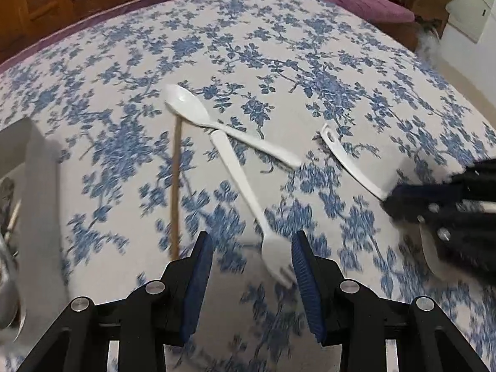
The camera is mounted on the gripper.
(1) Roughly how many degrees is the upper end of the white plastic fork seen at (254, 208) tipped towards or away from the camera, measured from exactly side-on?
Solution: 25° away from the camera
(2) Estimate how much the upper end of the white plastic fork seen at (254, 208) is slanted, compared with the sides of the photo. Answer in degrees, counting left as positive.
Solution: 27
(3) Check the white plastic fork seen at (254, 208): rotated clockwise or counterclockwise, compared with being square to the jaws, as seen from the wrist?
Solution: Counterclockwise
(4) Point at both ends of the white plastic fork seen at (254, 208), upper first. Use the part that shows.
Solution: (216, 130) and (294, 286)
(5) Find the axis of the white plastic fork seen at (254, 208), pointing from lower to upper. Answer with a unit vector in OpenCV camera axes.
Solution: [-0.40, -0.79, 0.46]
